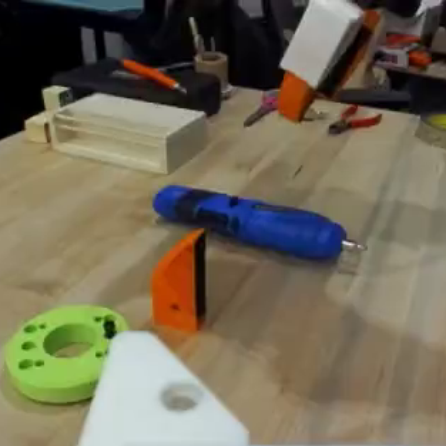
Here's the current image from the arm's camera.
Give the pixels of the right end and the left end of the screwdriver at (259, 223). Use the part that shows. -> (365, 250) and (154, 197)
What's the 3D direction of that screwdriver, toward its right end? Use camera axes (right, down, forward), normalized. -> (0.88, 0.23, -0.42)
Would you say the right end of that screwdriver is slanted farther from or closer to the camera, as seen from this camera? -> closer to the camera
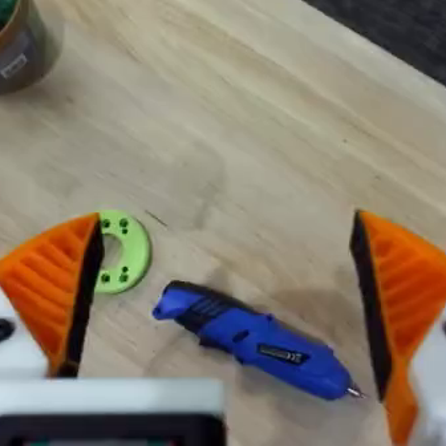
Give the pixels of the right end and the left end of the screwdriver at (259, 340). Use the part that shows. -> (364, 395) and (162, 291)
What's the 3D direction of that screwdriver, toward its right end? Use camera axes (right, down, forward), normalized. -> (0.89, 0.43, -0.12)
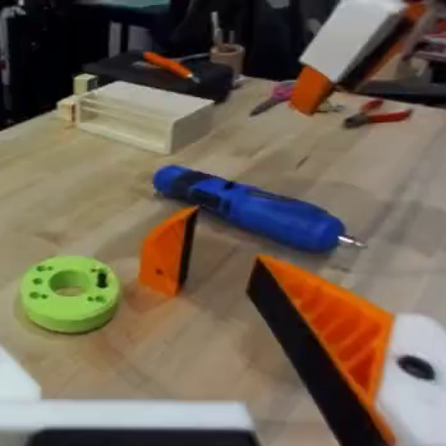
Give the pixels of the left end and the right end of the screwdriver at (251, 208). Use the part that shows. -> (155, 173) and (363, 249)
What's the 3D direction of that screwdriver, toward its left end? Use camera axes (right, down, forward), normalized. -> (-0.84, -0.37, 0.39)
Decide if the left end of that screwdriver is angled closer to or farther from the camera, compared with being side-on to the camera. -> farther from the camera
